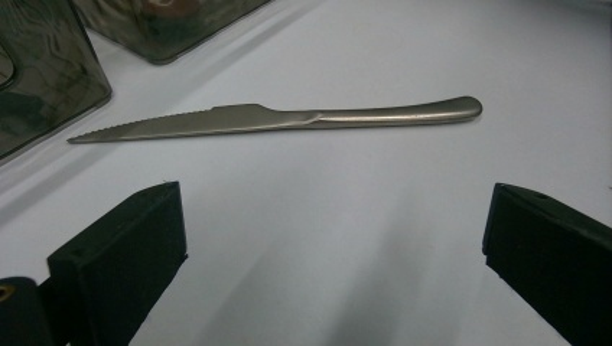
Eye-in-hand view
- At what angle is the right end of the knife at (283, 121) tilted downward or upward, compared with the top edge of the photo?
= Upward by 3°
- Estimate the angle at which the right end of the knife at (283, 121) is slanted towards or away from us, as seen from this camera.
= Away from us by 7°
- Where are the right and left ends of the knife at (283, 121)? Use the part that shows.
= (482, 111) and (66, 132)
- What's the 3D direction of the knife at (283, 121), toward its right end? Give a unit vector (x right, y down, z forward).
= (0.99, -0.07, 0.15)
